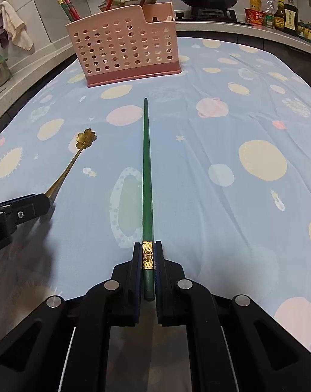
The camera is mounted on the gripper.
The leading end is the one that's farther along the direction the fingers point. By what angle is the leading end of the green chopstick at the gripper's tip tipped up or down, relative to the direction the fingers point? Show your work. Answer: Ends: upper (145,98); lower (149,301)
Axis, lower to upper (right, down, forward): [-0.04, -0.83, 0.56]
Fingers: [-0.04, -0.22, 0.97]
Result: 43° up.
